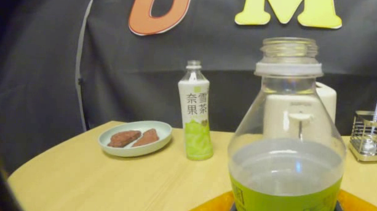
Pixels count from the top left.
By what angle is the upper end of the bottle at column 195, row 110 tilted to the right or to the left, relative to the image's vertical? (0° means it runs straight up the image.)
left by 4 degrees
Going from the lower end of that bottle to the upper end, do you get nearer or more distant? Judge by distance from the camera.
nearer
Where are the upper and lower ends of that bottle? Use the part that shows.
column 194, row 60 and column 201, row 159
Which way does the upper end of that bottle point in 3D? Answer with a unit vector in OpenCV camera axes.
[-0.07, -0.99, -0.14]
